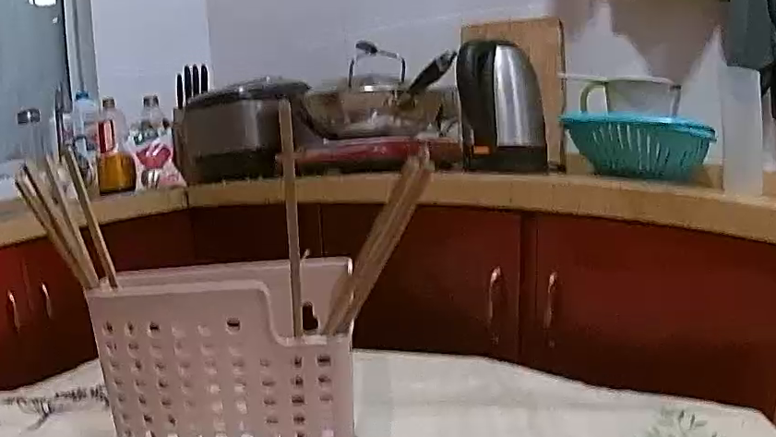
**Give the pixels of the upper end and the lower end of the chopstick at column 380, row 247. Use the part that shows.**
column 426, row 157 and column 332, row 337

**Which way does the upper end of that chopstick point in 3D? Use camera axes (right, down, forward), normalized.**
x=0.41, y=-0.80, z=-0.44

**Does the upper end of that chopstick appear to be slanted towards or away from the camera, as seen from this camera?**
towards the camera

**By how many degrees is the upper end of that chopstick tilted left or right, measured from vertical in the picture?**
27° right

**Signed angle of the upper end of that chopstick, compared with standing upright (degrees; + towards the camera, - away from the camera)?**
24

